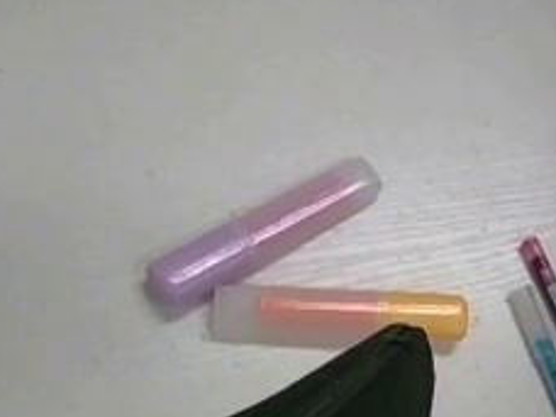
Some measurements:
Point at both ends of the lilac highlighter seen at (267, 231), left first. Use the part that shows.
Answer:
(150, 295) and (376, 173)
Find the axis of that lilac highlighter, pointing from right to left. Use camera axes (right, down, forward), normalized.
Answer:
[-0.83, 0.47, -0.31]
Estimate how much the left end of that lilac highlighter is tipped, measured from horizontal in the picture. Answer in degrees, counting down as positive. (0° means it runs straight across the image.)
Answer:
28
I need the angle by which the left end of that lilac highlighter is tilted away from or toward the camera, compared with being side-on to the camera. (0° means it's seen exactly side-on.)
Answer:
Toward the camera by 17 deg
